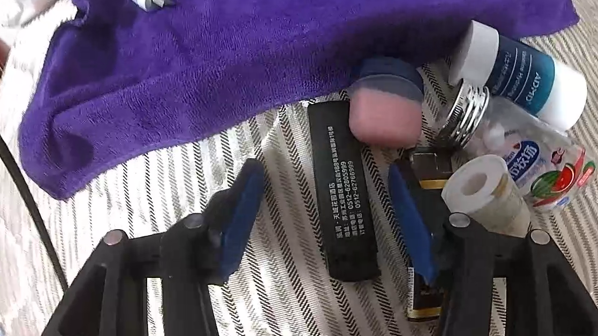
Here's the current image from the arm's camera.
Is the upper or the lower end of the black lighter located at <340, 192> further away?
Upper.
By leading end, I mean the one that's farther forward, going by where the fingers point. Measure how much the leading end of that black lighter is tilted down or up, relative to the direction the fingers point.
41 degrees up.
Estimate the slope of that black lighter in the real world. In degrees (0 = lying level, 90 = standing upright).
6 degrees.
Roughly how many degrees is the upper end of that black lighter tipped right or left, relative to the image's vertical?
10 degrees left.
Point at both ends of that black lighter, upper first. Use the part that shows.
<324, 101> and <357, 282>
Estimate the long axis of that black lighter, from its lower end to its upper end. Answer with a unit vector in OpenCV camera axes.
(-0.11, -0.94, 0.33)
